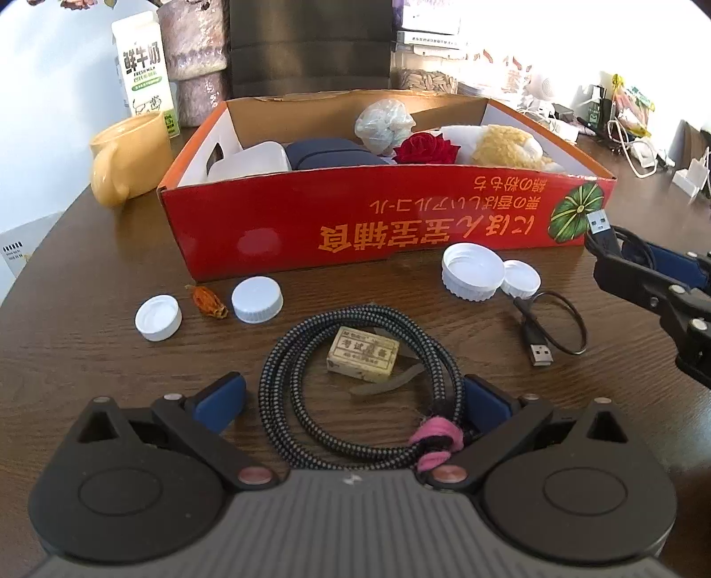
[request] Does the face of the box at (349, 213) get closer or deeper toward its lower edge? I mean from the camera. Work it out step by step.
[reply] Normal (right, down, forward): [0.18, 0.73, -0.66]
Result: Deeper
